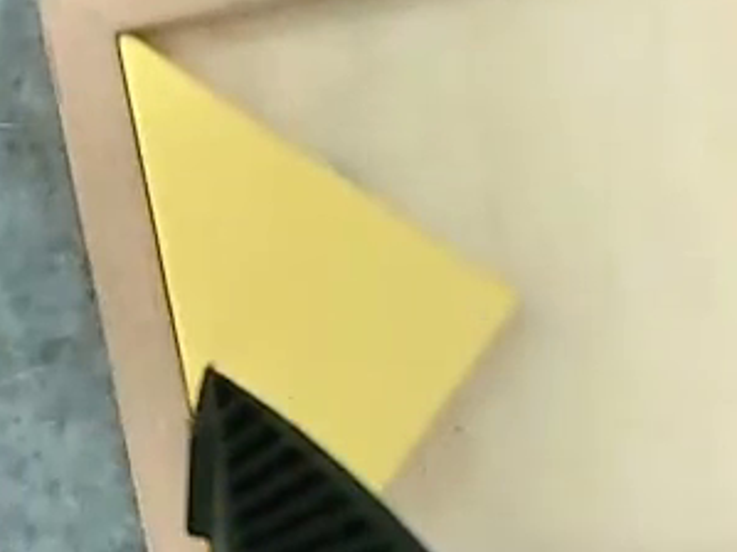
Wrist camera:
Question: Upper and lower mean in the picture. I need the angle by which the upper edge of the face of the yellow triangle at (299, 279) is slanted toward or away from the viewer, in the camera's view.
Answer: 0 deg

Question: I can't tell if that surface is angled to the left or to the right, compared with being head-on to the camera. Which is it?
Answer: to the right

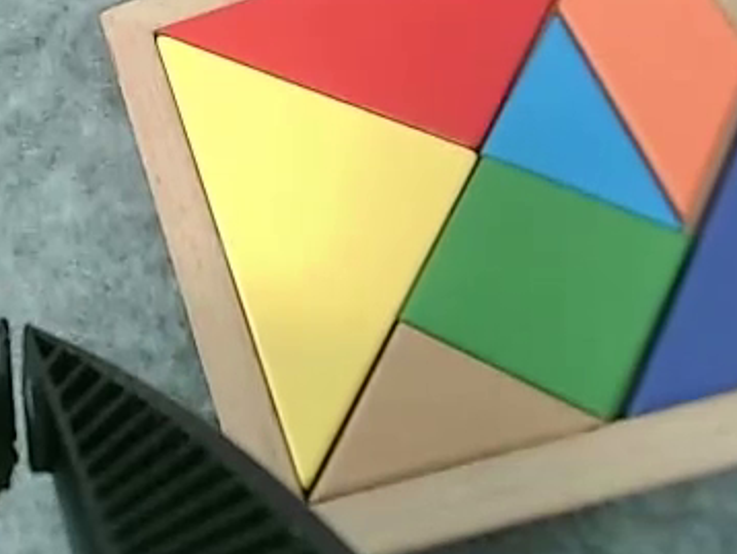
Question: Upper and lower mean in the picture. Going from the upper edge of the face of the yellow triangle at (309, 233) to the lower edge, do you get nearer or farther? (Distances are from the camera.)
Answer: nearer

